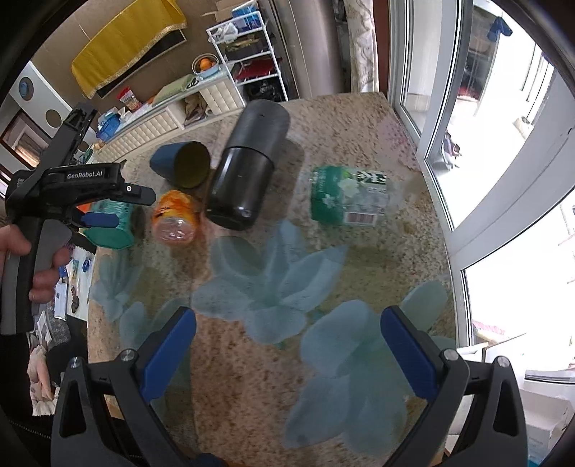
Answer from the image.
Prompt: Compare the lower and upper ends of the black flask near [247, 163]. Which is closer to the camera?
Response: lower

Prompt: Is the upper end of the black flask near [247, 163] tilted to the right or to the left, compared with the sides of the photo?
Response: right

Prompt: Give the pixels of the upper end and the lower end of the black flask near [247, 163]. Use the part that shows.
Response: [272, 101] and [225, 228]

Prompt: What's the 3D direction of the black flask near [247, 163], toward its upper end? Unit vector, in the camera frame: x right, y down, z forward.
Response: [0.24, -0.95, 0.20]

